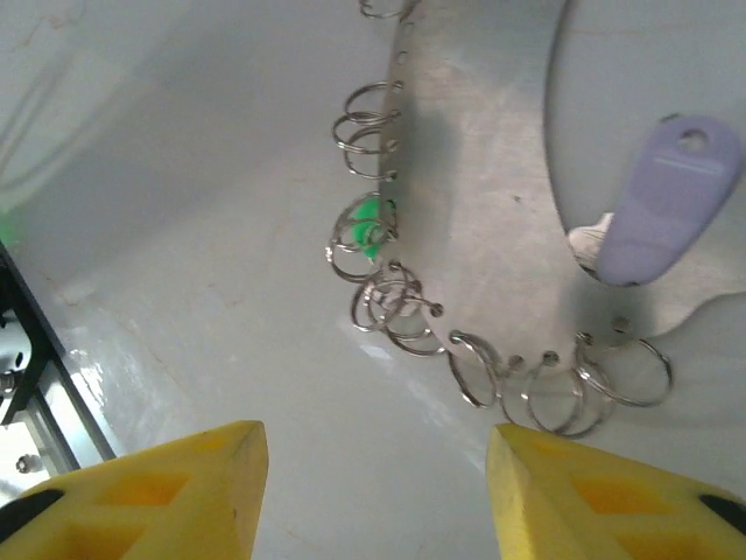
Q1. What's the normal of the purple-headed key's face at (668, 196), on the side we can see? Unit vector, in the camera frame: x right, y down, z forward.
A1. x=-0.49, y=-0.05, z=-0.87

